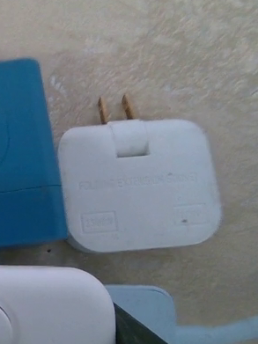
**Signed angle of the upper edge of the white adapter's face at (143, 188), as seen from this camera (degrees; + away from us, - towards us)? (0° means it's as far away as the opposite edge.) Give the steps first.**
Normal (right, down, forward): (0.37, -0.25, -0.90)
Result: 13

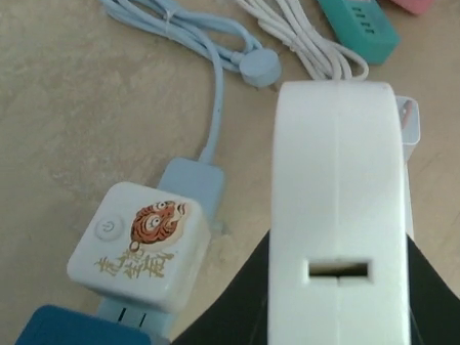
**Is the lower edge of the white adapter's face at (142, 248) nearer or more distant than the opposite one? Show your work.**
Normal (right, down, forward): (-0.06, -0.41, -0.91)
Result: nearer

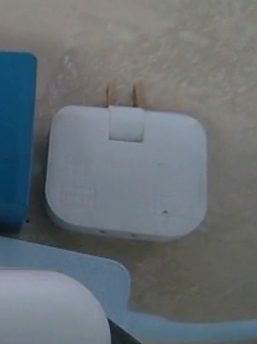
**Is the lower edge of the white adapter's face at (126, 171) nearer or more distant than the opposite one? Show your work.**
Normal (right, down, forward): (0.24, -0.28, -0.93)
Result: nearer

